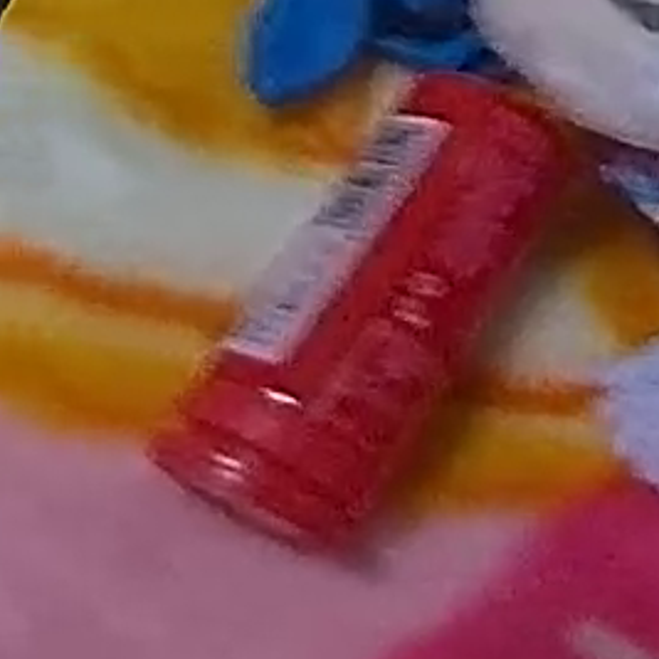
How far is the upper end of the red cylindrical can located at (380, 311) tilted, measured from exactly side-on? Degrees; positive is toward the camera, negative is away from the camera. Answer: -18
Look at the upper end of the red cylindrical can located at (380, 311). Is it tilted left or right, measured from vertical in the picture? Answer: Right.
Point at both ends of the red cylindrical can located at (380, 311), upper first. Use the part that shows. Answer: (515, 91) and (243, 526)
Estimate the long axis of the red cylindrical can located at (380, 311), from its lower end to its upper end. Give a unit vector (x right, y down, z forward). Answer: [0.50, -0.82, 0.27]
